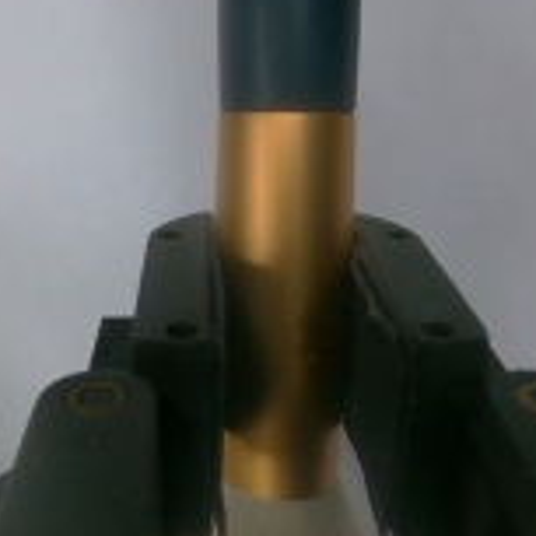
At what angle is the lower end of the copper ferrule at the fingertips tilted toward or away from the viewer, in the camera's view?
21 degrees away
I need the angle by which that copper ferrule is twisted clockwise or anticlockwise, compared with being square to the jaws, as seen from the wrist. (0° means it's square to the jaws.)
2 degrees anticlockwise
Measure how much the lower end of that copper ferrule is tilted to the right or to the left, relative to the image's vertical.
0 degrees
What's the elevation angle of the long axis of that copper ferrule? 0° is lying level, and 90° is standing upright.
19 degrees
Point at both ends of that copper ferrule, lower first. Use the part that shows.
(x=285, y=499) and (x=284, y=113)
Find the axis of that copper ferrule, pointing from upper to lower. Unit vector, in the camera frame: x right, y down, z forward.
x=0.01, y=0.96, z=0.29
